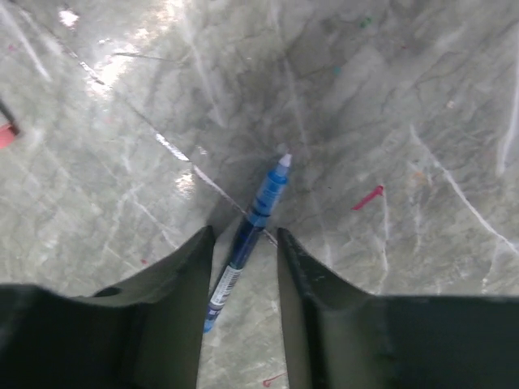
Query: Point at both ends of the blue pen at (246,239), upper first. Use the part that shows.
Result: (287,153) and (202,331)
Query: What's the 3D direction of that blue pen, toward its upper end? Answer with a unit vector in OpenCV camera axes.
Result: (0.36, -0.79, -0.49)
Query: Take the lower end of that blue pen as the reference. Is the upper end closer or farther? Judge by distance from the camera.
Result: Closer
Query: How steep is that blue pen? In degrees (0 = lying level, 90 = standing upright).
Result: 1°
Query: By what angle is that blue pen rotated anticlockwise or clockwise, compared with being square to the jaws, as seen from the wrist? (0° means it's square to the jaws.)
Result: Clockwise by 22°
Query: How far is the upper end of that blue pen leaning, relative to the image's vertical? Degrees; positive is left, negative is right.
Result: -25
